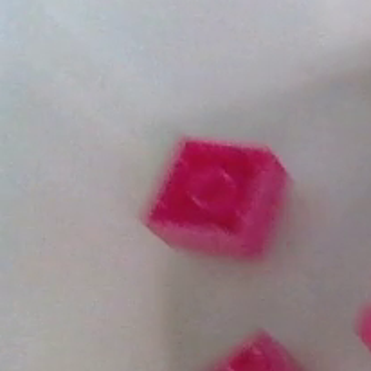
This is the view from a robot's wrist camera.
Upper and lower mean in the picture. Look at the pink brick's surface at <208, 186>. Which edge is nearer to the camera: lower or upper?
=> The lower edge
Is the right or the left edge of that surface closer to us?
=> The right edge
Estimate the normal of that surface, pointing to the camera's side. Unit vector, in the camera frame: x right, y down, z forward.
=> (-0.45, -0.37, -0.82)
